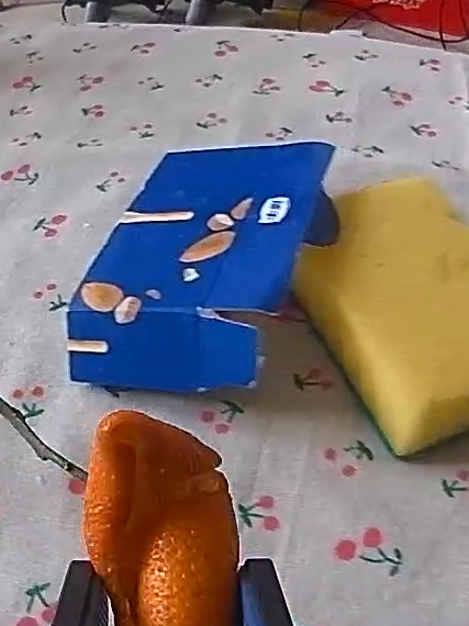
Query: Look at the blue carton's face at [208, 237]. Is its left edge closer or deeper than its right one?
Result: deeper
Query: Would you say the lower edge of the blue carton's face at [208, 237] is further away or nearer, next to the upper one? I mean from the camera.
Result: nearer
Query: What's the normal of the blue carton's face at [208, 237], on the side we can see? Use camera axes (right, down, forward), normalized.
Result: [-0.27, -0.70, -0.66]
